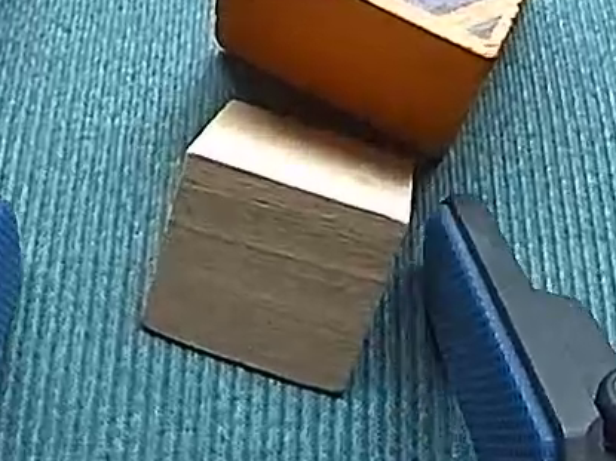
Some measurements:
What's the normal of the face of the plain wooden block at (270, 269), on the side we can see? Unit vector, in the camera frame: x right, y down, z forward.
(-0.14, 0.34, -0.93)

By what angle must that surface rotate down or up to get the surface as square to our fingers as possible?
turn it 11° down

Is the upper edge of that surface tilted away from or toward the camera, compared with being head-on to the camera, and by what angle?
23° toward

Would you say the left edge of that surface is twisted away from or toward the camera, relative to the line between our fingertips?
away

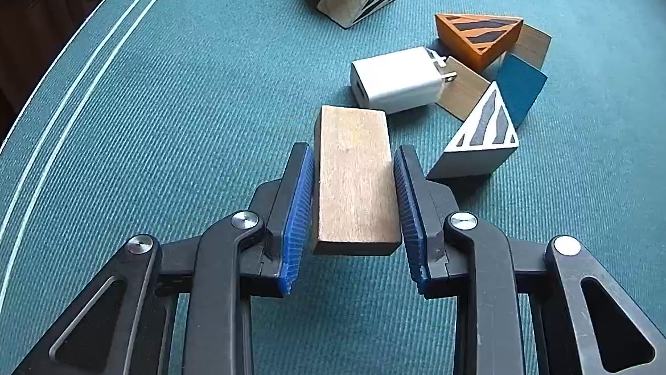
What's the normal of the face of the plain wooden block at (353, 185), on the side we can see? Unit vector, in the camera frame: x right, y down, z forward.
(0.17, -0.53, -0.83)

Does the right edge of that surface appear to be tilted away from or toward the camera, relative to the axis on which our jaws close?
away

